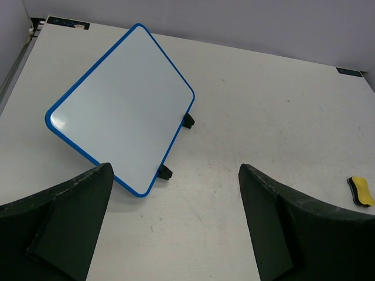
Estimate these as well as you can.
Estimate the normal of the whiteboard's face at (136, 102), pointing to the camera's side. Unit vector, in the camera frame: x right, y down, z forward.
[0.71, -0.07, -0.70]
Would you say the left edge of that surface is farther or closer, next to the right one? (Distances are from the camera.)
Closer
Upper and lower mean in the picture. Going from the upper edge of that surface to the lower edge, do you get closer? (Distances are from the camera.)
Yes
